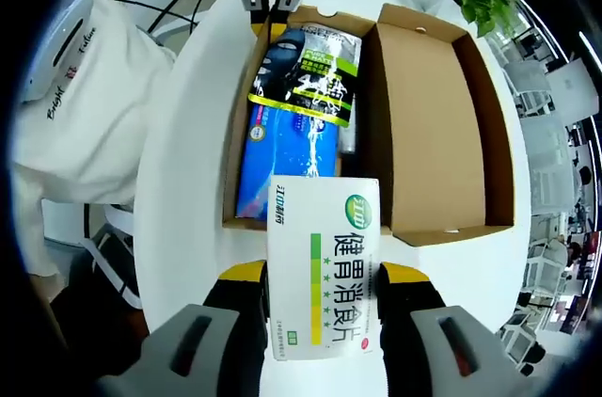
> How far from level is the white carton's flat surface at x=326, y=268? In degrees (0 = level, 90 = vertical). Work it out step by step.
Normal (right, down, forward): (0.02, -0.14, -0.99)
Up: (0.14, -0.05, -0.99)
Result: 9°.
